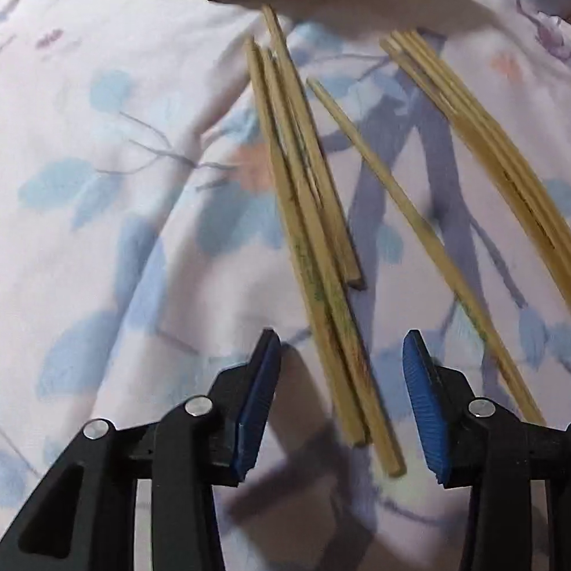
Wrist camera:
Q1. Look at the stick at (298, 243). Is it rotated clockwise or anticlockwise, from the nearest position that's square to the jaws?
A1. Anticlockwise

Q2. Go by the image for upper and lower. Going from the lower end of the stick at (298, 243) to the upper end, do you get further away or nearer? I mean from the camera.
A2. Further away

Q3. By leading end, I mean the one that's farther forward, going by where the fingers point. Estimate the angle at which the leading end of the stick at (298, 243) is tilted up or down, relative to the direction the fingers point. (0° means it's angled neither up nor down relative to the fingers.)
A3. 56 degrees up

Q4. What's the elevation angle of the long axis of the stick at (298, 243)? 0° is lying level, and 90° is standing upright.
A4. 0 degrees

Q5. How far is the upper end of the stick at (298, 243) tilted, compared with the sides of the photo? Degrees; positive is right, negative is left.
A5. -15

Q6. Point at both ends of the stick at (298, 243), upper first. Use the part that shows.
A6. (248, 38) and (358, 445)

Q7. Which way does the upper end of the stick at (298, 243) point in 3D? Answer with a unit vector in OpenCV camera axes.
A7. (-0.24, -0.94, 0.25)

